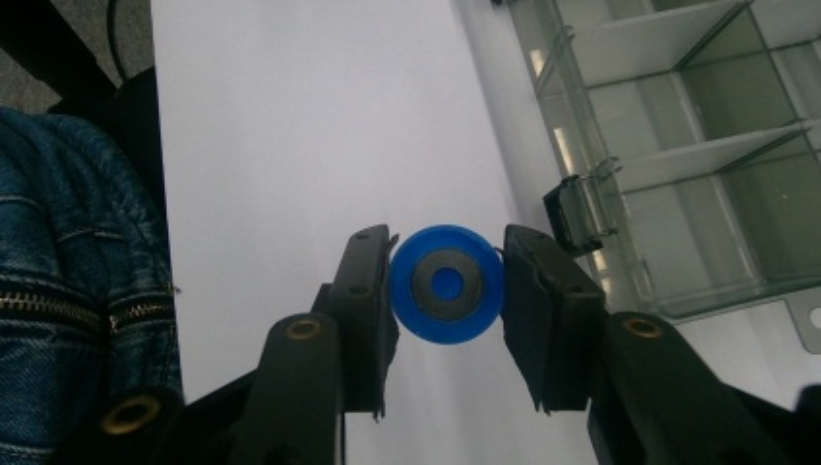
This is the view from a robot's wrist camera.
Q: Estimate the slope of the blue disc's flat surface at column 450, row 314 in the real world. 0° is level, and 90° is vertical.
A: 15 deg
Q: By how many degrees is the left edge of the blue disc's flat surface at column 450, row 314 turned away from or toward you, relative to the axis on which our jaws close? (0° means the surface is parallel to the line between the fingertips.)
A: 5 deg toward
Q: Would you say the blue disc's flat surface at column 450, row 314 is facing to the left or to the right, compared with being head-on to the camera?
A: right
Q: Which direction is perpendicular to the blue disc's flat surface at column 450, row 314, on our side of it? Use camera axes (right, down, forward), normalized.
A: (0.09, 0.04, -1.00)
